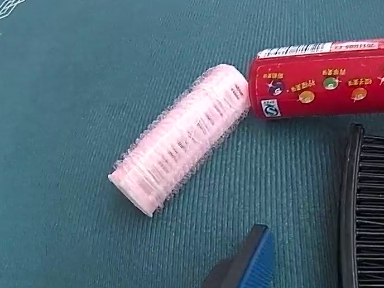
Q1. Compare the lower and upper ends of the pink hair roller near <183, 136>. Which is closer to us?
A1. the lower end

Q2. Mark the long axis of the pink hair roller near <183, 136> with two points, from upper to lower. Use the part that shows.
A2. <241, 74> and <130, 201>

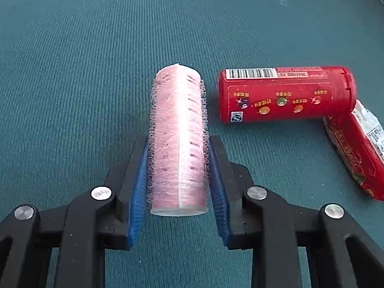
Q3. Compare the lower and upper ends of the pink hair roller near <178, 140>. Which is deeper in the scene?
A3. the upper end

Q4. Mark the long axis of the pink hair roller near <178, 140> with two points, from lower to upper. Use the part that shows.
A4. <173, 216> and <183, 64>

